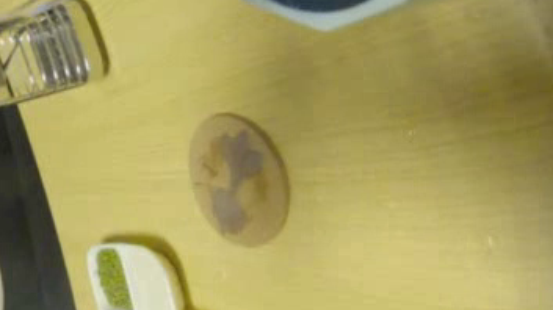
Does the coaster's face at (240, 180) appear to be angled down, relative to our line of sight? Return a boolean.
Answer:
True
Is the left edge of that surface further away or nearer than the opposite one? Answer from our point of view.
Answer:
Further away
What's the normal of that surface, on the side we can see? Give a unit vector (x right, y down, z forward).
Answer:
x=-0.65, y=0.25, z=-0.72
